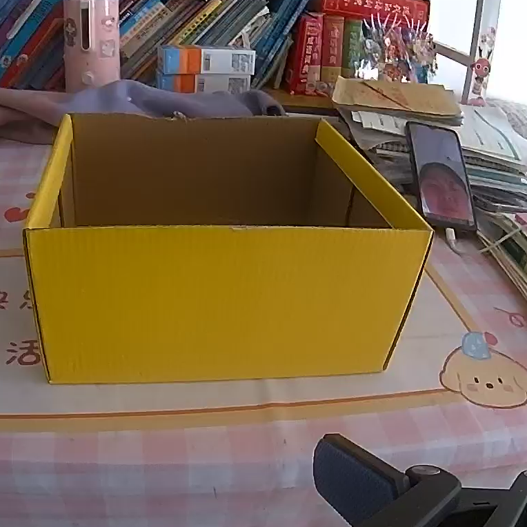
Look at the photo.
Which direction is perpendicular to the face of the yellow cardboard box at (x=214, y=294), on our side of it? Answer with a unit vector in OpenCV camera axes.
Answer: x=0.22, y=0.56, z=-0.80
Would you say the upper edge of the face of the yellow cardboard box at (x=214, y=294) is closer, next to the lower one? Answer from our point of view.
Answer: Yes
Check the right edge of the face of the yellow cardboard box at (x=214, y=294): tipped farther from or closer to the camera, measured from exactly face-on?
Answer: Farther
